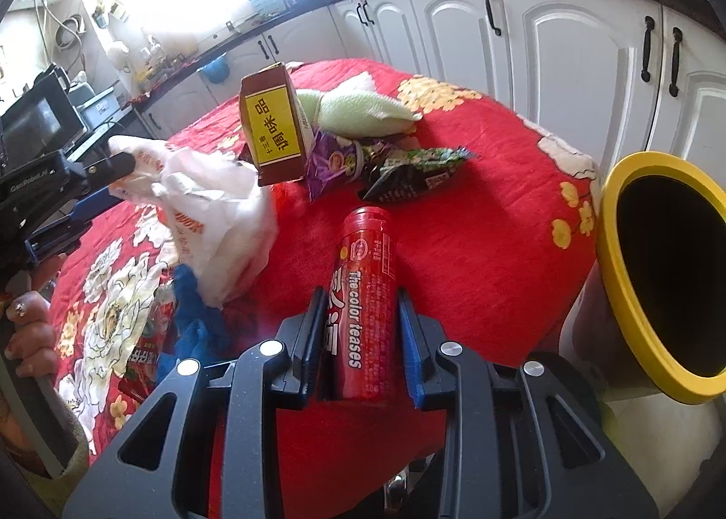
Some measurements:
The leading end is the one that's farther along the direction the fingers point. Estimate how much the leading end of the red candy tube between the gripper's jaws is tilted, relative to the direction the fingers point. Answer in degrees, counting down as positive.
-34
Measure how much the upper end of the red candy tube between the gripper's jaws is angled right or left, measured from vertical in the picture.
4 degrees right
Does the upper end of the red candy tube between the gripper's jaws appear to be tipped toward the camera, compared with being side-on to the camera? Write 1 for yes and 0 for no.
0
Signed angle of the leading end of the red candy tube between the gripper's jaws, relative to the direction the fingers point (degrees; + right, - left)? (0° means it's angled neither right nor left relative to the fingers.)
5
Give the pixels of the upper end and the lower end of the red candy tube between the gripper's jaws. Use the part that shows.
(369, 206) and (354, 401)
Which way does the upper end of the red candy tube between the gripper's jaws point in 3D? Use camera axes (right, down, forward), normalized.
[0.07, -0.83, 0.56]
